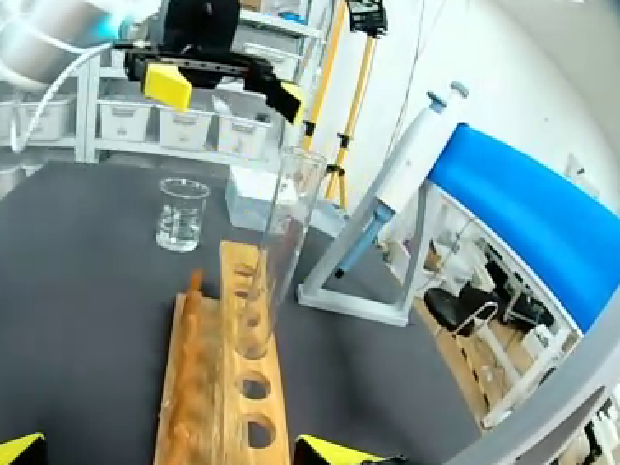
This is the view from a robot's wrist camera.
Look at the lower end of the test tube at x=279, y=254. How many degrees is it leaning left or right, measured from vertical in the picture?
left by 17 deg
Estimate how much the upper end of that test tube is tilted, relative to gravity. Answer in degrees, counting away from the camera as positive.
-3
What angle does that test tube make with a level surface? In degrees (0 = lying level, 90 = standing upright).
86 deg
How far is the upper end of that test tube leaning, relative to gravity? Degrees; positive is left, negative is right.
1
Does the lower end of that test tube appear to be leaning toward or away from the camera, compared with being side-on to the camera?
away from the camera
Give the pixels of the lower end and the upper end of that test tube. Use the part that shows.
x=245, y=357 and x=307, y=150
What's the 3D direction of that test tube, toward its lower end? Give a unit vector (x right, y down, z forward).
[-0.30, 0.86, 0.42]
